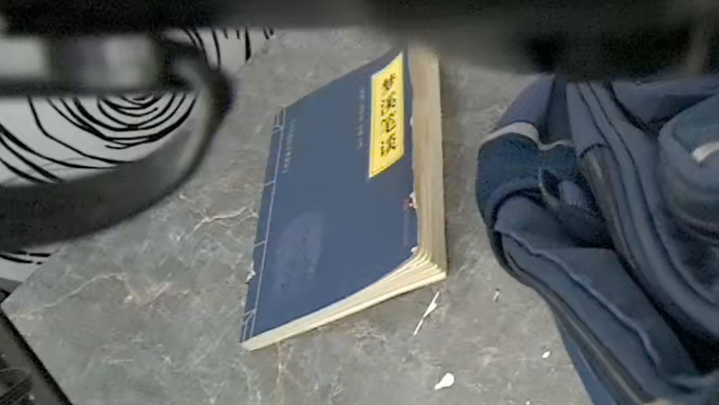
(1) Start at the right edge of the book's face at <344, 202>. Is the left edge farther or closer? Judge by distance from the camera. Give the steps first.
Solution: Normal (right, down, forward): [-0.64, -0.52, -0.56]
Result: farther
